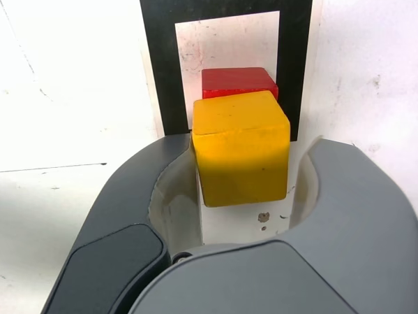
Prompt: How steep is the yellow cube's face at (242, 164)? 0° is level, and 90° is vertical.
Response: 9°

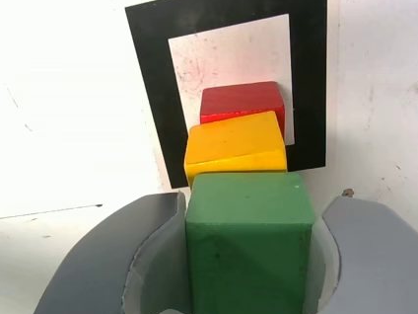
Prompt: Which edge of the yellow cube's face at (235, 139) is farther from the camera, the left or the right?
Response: left

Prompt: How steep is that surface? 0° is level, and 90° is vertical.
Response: 89°

